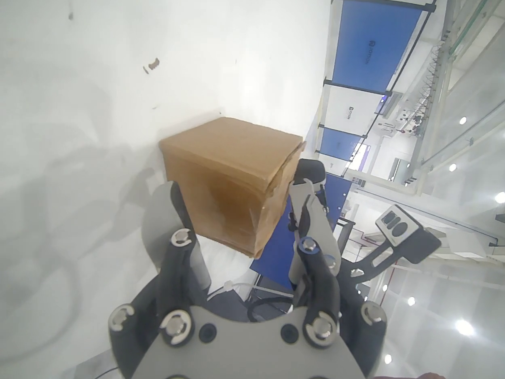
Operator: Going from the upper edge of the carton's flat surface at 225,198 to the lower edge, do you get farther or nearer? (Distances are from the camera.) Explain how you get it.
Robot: Normal (right, down, forward): (-0.42, 0.50, -0.76)
Result: Farther.
